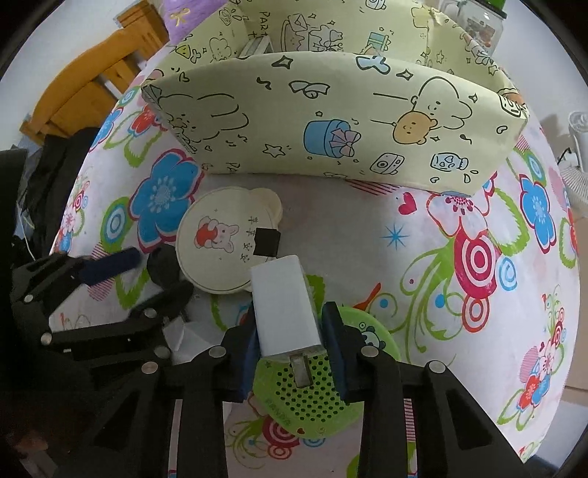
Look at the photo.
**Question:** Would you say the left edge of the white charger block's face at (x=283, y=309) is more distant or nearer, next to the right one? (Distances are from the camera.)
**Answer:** more distant

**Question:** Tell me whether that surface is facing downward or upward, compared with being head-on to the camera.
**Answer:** up

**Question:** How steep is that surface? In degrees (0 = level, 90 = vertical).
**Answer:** 20°

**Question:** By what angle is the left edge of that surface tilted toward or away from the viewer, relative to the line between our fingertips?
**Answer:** away by 8°

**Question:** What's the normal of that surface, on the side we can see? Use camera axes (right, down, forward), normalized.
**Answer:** (-0.12, -0.57, -0.82)

